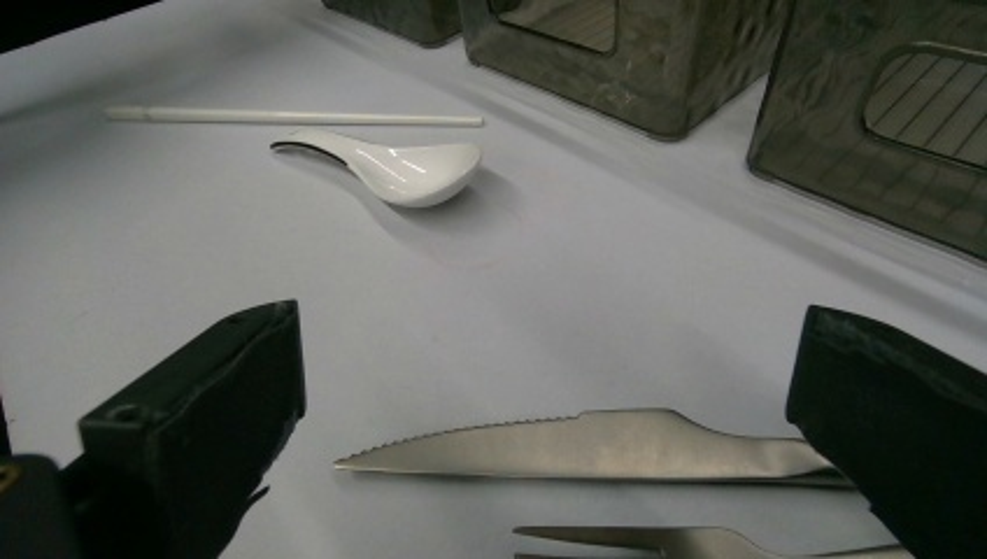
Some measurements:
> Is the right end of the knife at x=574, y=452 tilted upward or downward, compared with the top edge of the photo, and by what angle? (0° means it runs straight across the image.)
0 degrees
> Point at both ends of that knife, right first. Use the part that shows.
x=843, y=450 and x=337, y=453
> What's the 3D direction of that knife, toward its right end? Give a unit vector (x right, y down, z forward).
x=0.99, y=-0.05, z=-0.15
